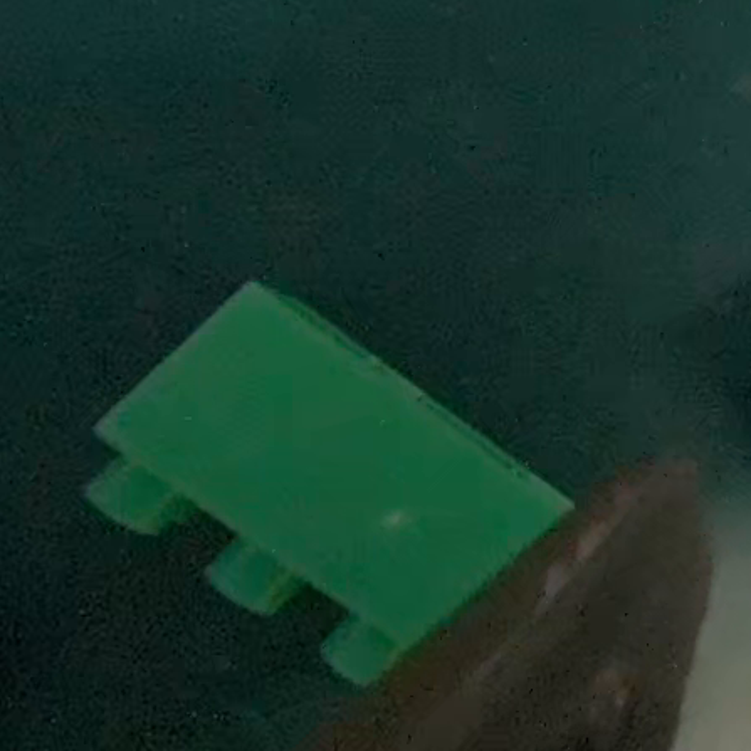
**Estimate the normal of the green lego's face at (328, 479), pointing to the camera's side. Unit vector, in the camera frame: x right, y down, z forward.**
(-0.05, -0.08, -1.00)

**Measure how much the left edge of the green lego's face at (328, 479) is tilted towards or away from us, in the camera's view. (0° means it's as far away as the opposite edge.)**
Away by 4°

